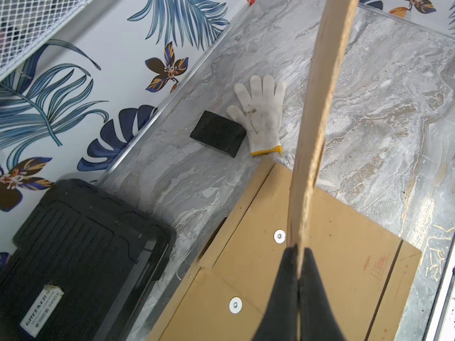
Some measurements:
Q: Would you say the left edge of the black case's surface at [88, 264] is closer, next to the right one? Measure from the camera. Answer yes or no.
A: No
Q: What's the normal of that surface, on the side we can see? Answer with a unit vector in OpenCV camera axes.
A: [-0.34, -0.24, -0.91]
